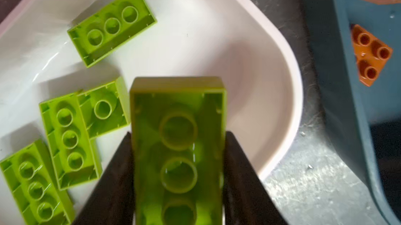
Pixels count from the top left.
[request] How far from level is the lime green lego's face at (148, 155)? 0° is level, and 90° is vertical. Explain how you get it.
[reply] Normal (right, down, forward): [0.11, 0.39, -0.91]
Up: [0.05, 0.31, -0.95]
Result: 6 deg.
